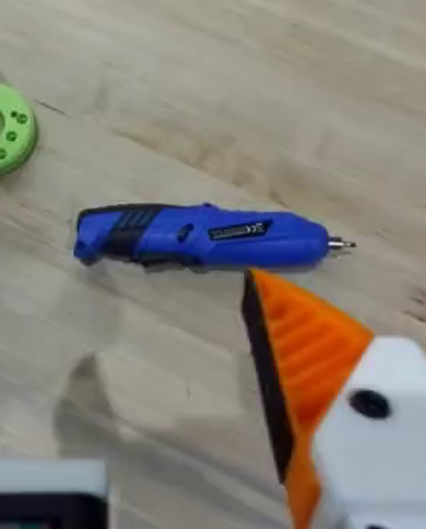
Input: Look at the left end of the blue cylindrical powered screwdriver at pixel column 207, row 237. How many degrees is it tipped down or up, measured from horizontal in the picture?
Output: 4 degrees up
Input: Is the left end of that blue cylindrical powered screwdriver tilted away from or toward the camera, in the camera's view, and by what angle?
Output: 5 degrees toward
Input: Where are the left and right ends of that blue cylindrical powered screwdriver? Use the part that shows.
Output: column 75, row 227 and column 354, row 249
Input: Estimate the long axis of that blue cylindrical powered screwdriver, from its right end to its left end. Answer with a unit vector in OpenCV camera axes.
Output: [-0.99, -0.08, -0.09]
